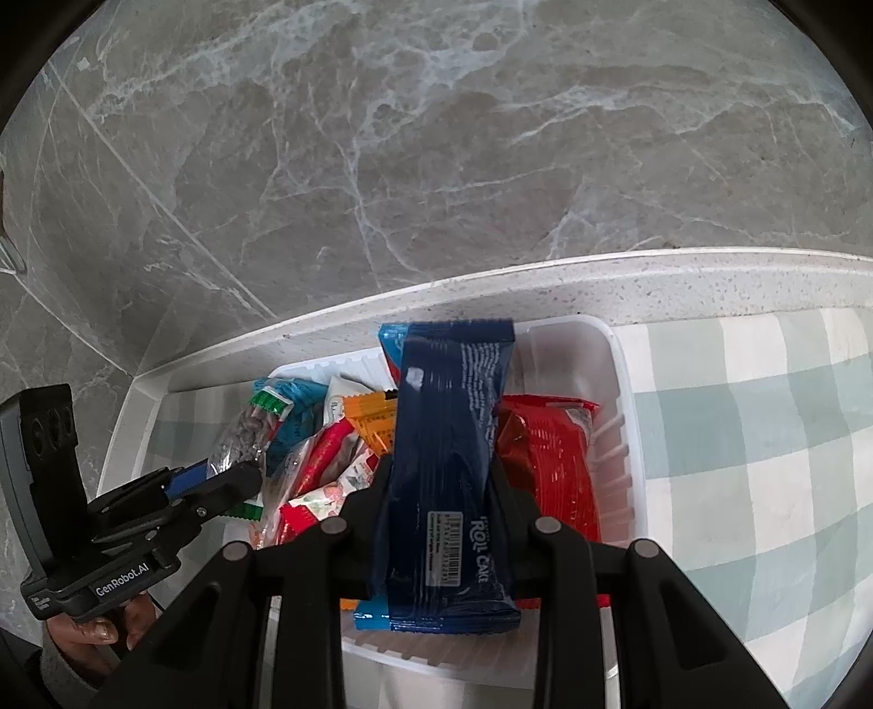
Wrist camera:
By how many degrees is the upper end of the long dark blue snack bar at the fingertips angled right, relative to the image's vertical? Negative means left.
3
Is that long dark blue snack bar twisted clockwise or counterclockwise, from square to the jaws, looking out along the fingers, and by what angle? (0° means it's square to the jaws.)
4 degrees clockwise
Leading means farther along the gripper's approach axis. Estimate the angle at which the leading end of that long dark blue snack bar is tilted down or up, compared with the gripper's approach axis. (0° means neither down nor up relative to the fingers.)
51 degrees up
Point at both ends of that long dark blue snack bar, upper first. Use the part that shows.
[453, 316] and [435, 633]
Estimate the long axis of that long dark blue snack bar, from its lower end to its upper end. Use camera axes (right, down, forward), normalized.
(0.06, -0.89, 0.45)
